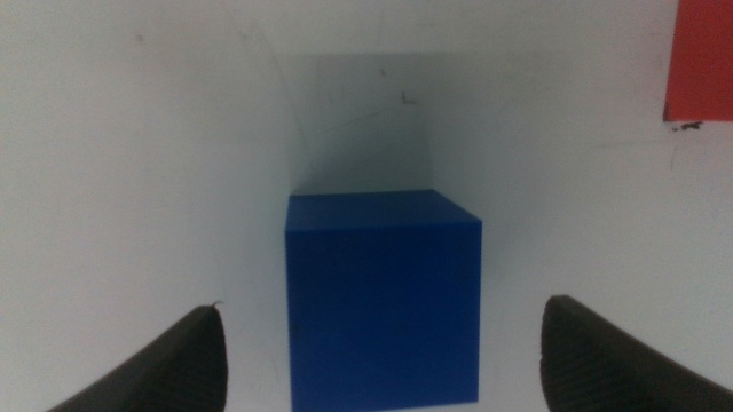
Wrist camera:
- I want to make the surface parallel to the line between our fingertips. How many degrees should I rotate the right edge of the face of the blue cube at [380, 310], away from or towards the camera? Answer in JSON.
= {"turn": "towards", "degrees": 8}
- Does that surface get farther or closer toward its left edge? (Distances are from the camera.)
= Closer.
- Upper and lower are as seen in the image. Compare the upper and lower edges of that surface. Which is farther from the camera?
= Lower.
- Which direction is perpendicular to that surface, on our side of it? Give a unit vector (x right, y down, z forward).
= x=0.13, y=0.16, z=-0.98
